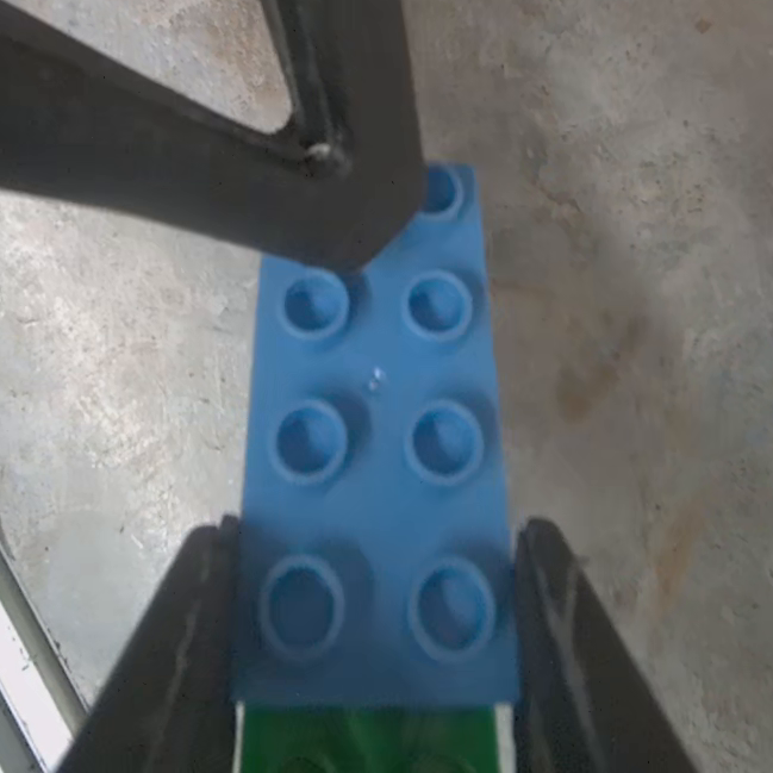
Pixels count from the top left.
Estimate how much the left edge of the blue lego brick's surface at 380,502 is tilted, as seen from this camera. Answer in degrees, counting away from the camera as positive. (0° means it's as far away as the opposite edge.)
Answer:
-1
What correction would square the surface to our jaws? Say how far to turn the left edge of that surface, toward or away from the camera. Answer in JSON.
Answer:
{"turn": "none", "degrees": 0}
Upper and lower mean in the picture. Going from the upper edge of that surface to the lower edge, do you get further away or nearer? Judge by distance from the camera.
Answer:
nearer
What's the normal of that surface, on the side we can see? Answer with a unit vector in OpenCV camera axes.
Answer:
x=0.02, y=-0.32, z=-0.95
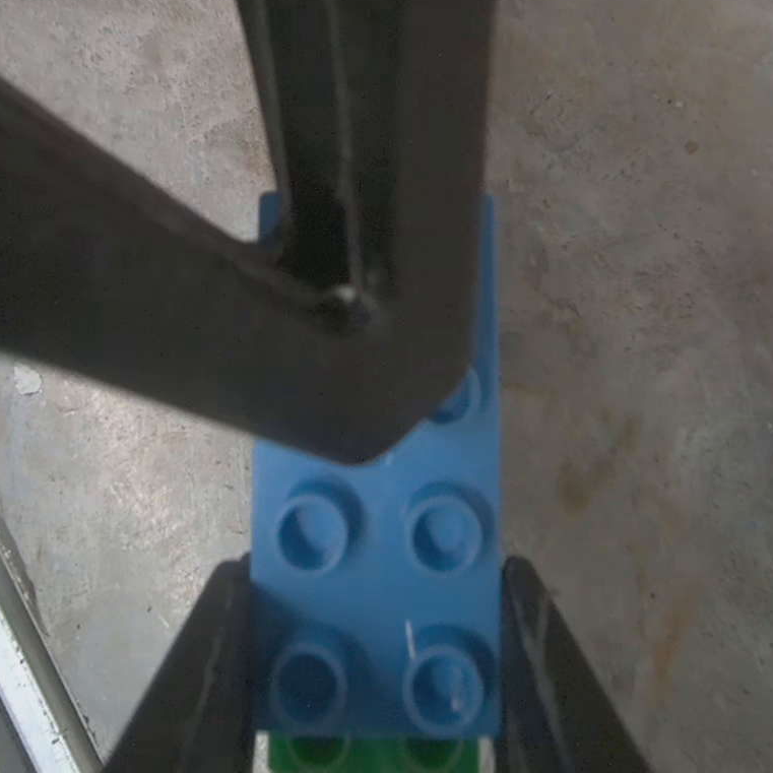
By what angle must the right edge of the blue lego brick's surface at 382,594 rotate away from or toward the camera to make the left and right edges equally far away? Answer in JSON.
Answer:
{"turn": "away", "degrees": 4}
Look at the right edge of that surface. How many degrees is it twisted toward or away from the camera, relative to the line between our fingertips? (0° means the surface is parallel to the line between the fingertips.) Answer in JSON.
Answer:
{"direction": "toward", "degrees": 5}
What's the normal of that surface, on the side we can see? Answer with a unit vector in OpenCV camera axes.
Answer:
x=-0.06, y=0.04, z=-1.00
